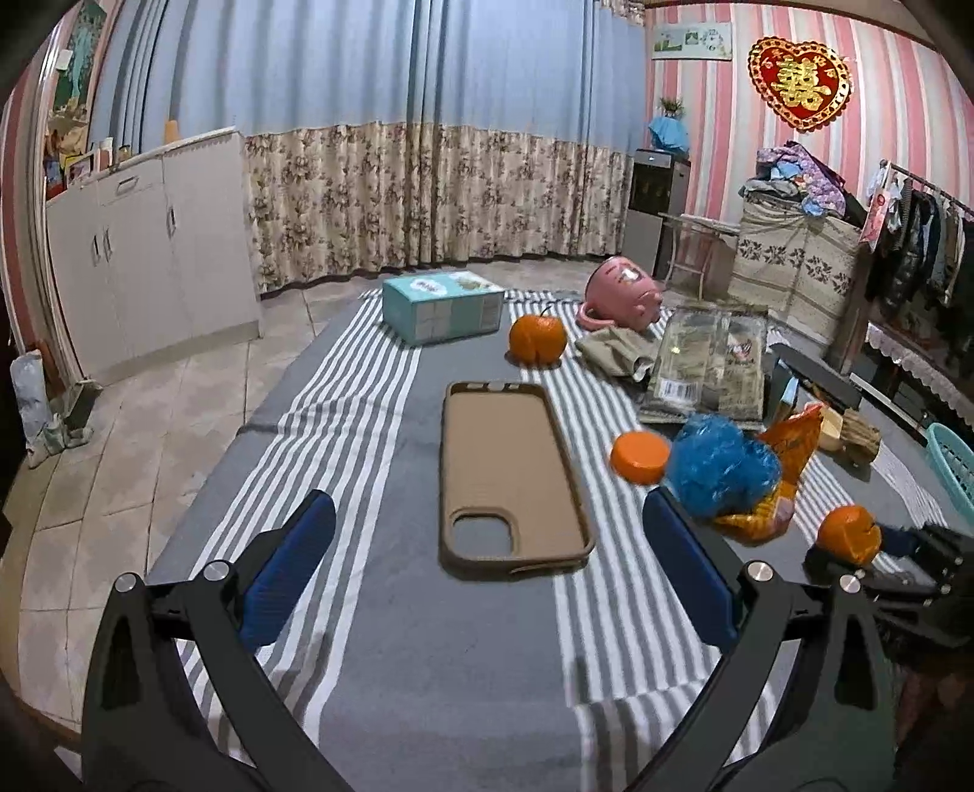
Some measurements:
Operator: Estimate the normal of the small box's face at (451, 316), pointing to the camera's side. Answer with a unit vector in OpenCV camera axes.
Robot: [0.56, 0.40, -0.73]
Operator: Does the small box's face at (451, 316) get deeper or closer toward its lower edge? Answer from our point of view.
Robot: deeper
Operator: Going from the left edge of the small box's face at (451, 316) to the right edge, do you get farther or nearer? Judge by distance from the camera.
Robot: farther
